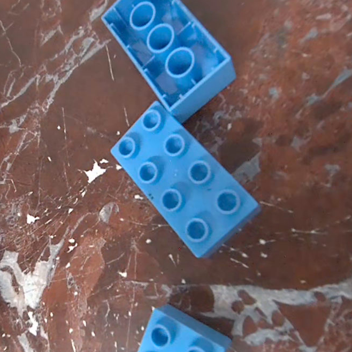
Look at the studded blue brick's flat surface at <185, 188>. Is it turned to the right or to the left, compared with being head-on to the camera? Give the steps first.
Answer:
Normal (right, down, forward): x=-0.28, y=-0.18, z=-0.94
Result: To the left.
